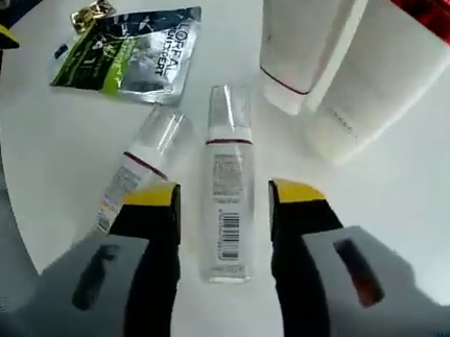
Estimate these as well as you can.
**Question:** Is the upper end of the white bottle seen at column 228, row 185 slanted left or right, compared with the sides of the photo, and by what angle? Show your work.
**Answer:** Ends: upper column 229, row 86; lower column 227, row 282
Result: 0 degrees

